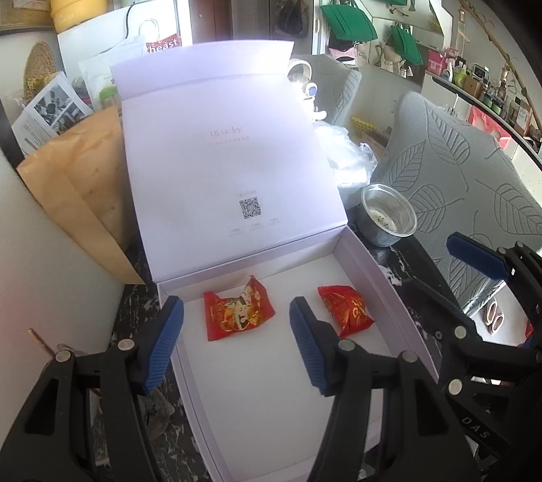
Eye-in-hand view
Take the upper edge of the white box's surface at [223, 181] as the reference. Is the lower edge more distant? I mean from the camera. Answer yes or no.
no
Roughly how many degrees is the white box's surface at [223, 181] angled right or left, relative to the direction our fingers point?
8° right
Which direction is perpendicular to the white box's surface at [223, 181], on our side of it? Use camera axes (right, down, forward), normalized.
(0.29, -0.07, -0.95)
